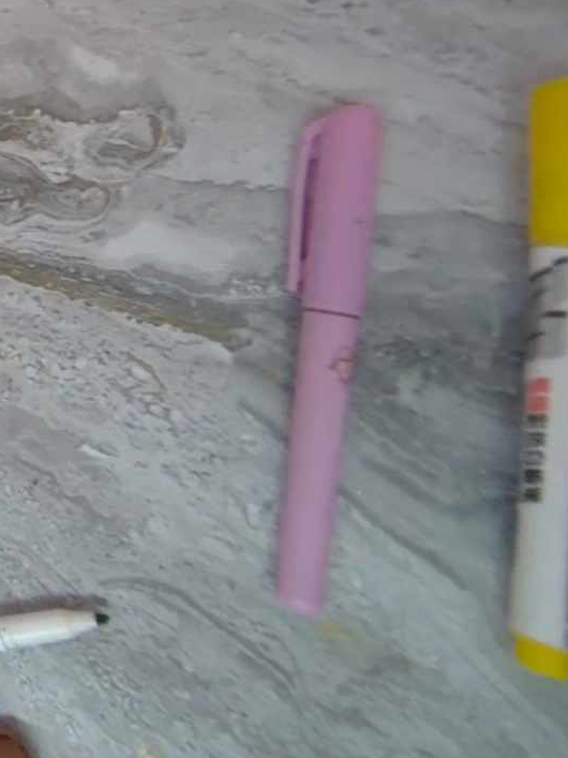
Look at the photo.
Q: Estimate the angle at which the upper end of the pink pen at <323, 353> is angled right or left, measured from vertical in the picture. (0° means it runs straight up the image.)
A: right by 5°
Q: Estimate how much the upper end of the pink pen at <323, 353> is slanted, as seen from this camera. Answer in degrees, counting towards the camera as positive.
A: 0
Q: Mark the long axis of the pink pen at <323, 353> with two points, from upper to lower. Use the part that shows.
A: <343, 105> and <302, 613>
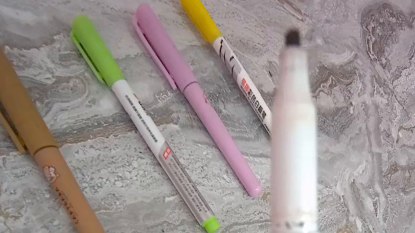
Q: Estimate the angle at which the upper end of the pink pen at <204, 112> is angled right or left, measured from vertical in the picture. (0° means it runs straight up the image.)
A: left by 33°
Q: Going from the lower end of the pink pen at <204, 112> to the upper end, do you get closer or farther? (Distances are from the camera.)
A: farther
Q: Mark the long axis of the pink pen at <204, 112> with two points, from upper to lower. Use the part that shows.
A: <136, 8> and <258, 194>
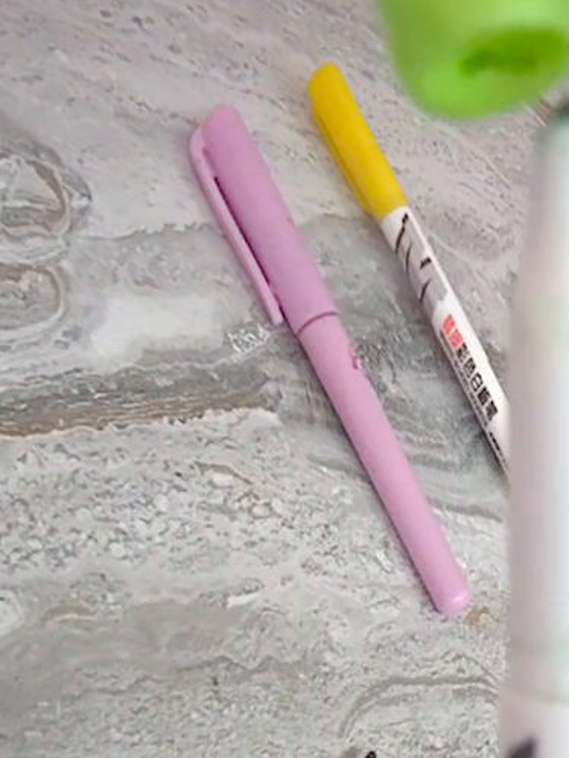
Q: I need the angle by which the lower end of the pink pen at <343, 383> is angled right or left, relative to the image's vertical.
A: right by 28°
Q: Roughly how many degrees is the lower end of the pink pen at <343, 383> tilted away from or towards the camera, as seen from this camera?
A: towards by 16°
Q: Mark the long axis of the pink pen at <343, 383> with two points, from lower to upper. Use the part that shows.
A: <462, 611> and <204, 116>
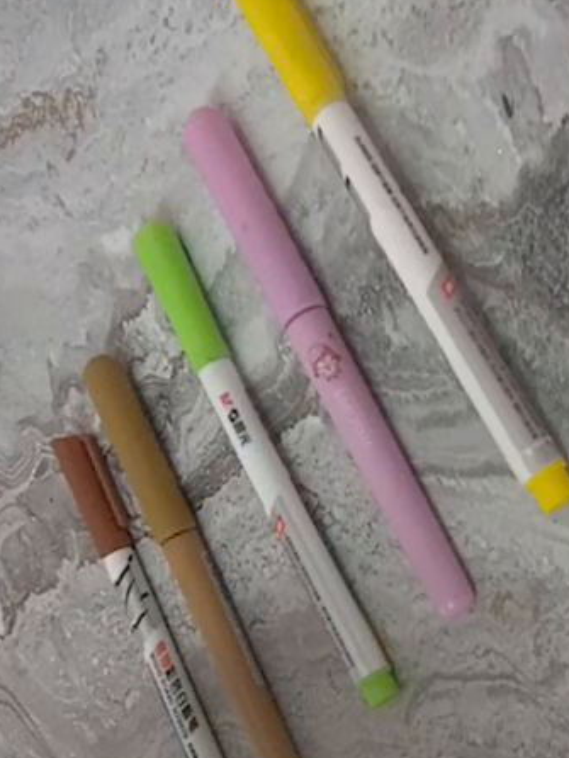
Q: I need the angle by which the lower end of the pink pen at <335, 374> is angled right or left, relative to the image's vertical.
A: right by 28°
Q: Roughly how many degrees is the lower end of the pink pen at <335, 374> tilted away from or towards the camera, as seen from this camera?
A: towards by 18°
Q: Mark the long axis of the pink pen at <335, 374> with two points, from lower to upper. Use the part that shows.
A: <463, 614> and <195, 113>
